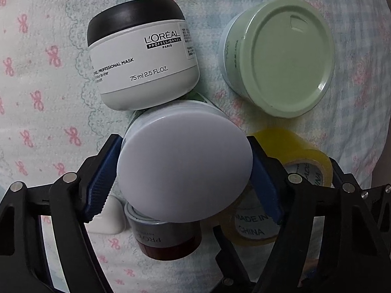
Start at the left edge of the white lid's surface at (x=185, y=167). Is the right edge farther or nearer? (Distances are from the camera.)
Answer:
farther
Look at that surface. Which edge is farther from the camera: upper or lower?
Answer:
lower
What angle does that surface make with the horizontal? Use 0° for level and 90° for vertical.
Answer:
2°
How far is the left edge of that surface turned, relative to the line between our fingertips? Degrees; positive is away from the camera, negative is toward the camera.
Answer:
-6
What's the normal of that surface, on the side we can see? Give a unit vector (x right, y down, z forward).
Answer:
x=0.18, y=0.41, z=-0.90
